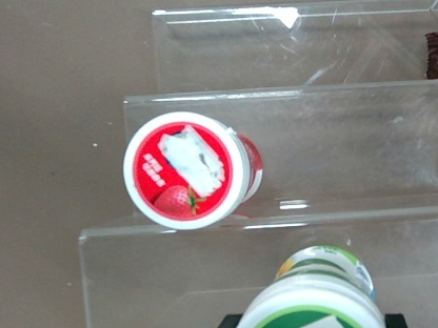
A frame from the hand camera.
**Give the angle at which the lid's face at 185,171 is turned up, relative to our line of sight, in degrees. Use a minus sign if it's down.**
-2

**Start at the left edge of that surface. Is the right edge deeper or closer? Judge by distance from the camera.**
closer

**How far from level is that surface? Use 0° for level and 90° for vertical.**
2 degrees

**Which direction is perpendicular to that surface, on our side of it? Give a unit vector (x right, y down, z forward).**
[-0.21, 0.01, -0.98]

